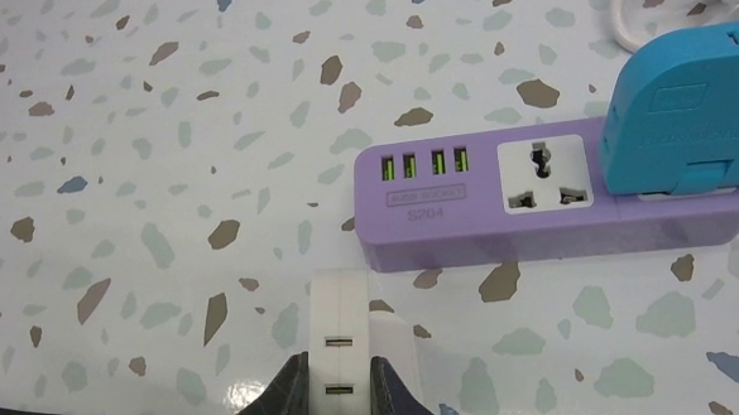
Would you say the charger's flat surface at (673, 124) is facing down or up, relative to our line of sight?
Down
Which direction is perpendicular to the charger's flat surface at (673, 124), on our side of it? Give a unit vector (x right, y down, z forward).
[-0.05, 0.74, -0.67]
